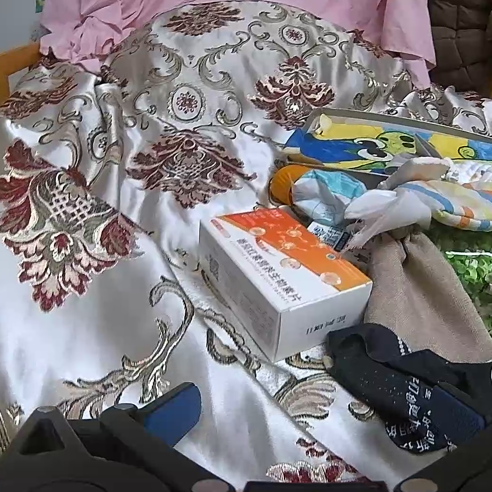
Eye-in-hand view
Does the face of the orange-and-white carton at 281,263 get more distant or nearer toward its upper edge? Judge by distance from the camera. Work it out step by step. Normal (right, down, forward): x=0.07, y=-0.85, z=-0.52
Result: more distant
